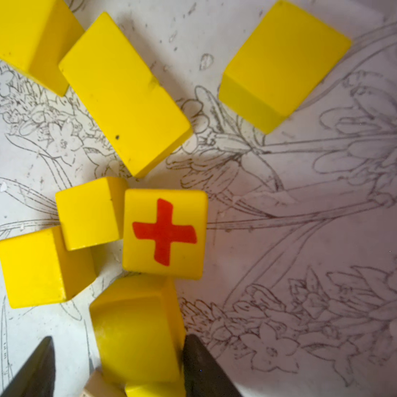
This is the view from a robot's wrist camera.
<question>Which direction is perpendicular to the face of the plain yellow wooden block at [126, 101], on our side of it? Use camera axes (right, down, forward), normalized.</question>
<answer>(-0.01, 0.02, -1.00)</answer>
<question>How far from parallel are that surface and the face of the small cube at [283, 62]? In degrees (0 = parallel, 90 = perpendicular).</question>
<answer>1 degree.</answer>
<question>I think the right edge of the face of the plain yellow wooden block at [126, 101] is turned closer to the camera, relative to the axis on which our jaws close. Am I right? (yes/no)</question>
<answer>Yes.</answer>
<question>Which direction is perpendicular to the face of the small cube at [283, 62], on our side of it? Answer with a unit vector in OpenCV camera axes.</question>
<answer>(-0.02, 0.03, -1.00)</answer>
